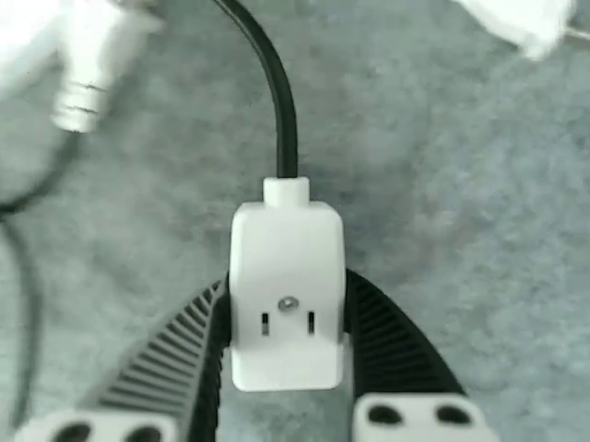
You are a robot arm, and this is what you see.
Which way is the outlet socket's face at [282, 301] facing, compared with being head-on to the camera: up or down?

Down.

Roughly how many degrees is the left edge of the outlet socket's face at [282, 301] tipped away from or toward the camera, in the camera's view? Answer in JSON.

{"direction": "none", "degrees": 0}

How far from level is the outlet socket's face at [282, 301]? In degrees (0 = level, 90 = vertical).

9°.

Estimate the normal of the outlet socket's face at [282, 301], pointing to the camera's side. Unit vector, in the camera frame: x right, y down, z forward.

[0.03, 0.11, -0.99]

